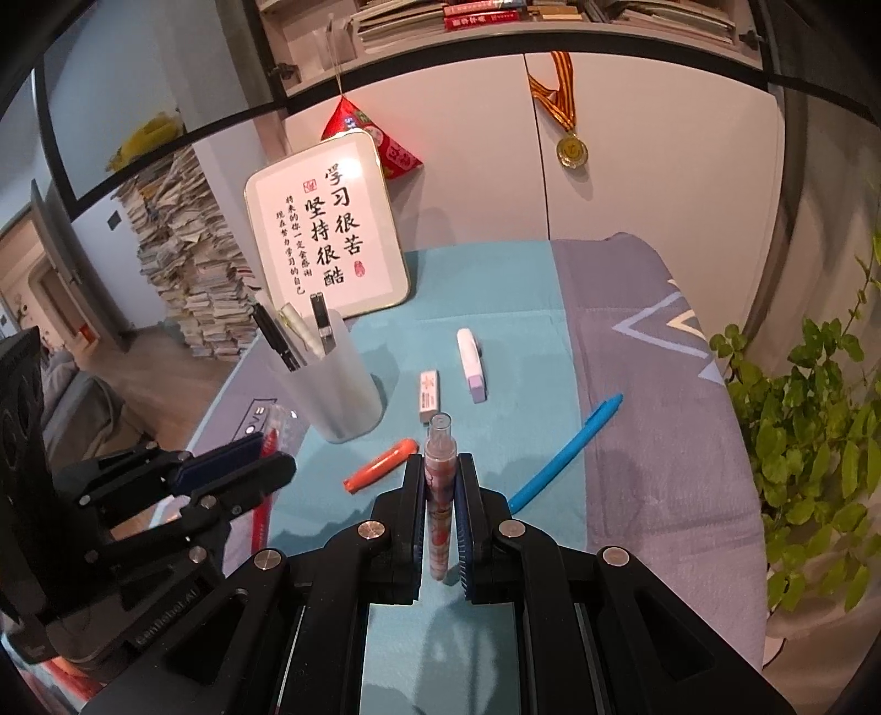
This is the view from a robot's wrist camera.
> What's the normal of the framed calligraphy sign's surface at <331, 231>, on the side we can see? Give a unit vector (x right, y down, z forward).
x=-0.02, y=0.31, z=-0.95
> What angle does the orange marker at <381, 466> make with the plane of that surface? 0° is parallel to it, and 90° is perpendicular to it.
26 degrees.
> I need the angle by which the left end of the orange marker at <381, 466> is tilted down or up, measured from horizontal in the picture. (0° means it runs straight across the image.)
Down by 36 degrees.
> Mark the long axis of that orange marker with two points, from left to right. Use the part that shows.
<345, 491> and <416, 440>
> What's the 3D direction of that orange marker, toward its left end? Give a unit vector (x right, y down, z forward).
x=-0.79, y=0.55, z=-0.27
